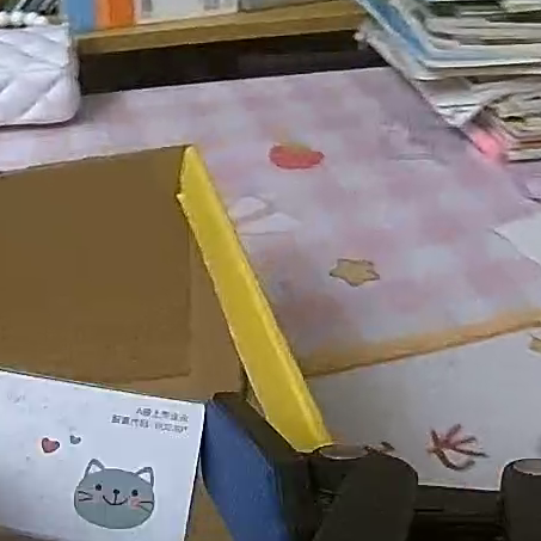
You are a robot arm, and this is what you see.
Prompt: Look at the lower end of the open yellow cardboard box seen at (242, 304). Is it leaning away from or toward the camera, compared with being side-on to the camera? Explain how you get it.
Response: Ends: lower (305, 456); upper (176, 152)
Axis, upper to lower (right, down, forward): (0.28, 0.54, -0.79)
Result: Toward.

